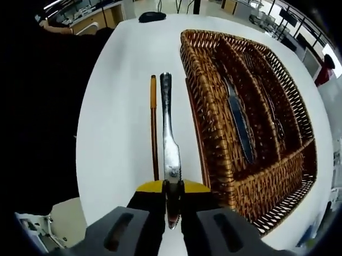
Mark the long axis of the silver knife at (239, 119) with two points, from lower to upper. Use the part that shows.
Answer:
(248, 164) and (223, 75)
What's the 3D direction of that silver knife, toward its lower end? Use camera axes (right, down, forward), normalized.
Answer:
[0.11, 0.95, -0.29]
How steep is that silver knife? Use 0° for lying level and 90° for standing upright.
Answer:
1 deg
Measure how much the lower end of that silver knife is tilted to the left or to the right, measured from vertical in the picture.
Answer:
16 deg to the right
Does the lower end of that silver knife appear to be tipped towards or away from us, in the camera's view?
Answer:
towards us
